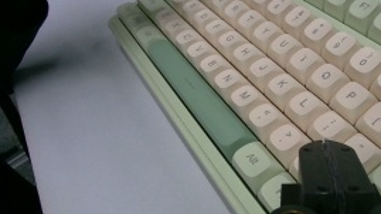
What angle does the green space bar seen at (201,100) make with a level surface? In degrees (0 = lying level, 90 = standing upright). 0°.
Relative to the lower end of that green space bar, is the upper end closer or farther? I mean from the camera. Farther.
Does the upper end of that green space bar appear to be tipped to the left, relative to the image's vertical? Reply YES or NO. YES
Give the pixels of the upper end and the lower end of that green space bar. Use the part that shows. (153,42) and (243,151)
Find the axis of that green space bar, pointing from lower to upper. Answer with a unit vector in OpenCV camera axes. x=-0.39, y=-0.53, z=0.76
